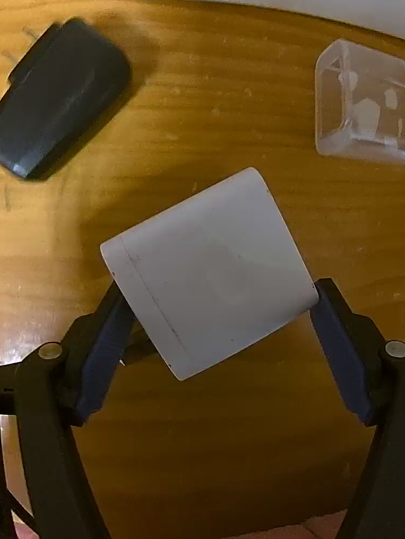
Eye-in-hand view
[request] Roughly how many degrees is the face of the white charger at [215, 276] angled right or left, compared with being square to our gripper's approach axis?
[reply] 7° right.
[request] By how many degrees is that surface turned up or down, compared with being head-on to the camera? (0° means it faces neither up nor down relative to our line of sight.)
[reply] 10° down.
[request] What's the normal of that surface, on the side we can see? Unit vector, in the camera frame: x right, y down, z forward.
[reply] (0.07, 0.16, -0.99)
